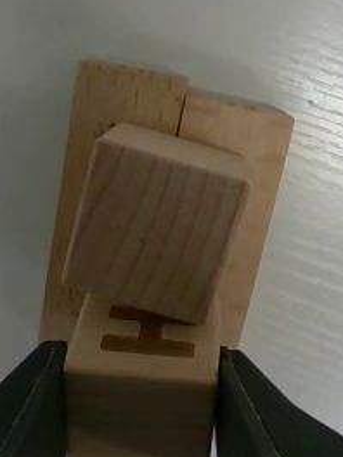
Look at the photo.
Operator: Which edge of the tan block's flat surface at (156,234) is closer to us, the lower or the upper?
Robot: The upper edge
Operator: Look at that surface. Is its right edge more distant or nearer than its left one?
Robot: Nearer
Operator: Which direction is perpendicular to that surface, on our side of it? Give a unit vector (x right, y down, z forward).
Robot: (-0.13, 0.24, -0.96)
